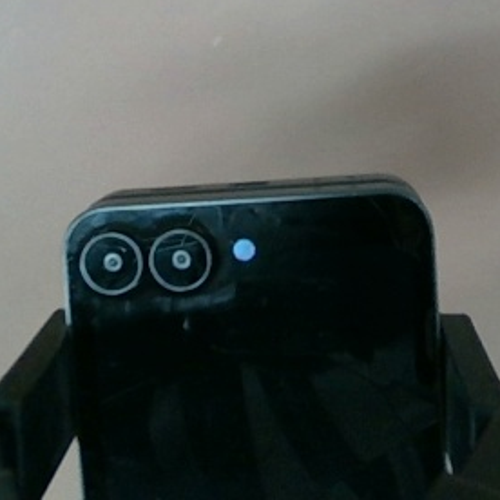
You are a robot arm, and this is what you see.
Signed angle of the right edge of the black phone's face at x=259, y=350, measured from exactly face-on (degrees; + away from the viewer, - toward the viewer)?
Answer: -4
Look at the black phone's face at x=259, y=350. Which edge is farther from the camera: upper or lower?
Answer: Lower.
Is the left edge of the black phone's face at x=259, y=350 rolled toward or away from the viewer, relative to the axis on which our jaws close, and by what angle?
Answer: 0°.
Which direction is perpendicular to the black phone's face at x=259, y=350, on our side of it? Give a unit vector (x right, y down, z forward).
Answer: x=-0.08, y=0.27, z=-0.96
